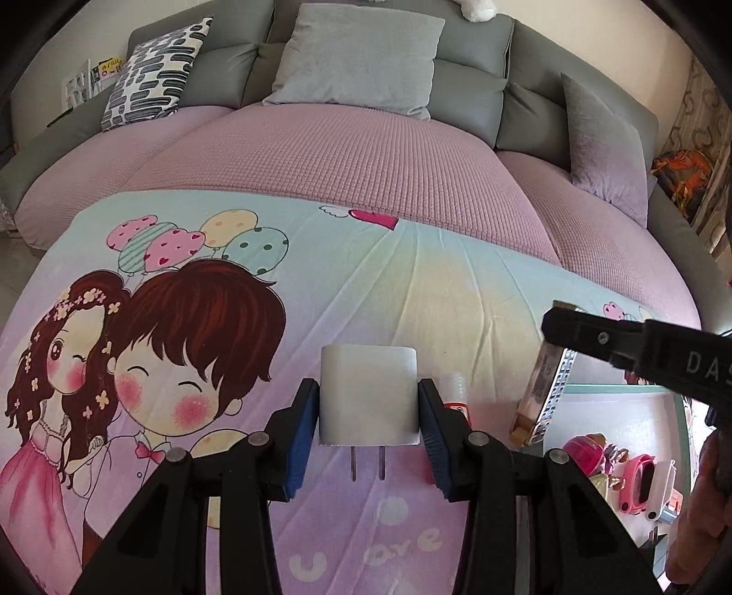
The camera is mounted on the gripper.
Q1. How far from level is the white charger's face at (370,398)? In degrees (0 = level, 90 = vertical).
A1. 7 degrees

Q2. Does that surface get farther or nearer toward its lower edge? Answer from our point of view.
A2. Nearer

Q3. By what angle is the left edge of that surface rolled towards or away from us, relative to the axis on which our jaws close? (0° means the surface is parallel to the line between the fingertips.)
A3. Towards us by 6 degrees

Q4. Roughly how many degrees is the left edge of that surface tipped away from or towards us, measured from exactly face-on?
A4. Towards us by 9 degrees

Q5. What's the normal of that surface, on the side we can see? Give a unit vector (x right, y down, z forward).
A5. x=0.13, y=-0.49, z=-0.86

